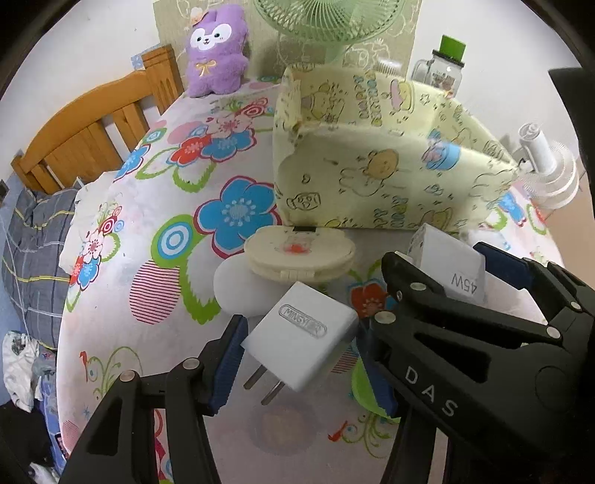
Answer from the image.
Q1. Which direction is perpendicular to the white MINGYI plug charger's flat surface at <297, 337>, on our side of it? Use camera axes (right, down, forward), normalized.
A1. [-0.23, -0.63, -0.74]

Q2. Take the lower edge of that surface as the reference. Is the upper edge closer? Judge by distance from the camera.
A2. Nope.

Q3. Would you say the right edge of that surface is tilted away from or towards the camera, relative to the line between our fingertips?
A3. Towards the camera.

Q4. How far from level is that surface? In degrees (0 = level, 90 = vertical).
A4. 16°.

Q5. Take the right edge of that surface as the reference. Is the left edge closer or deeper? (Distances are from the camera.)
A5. Deeper.

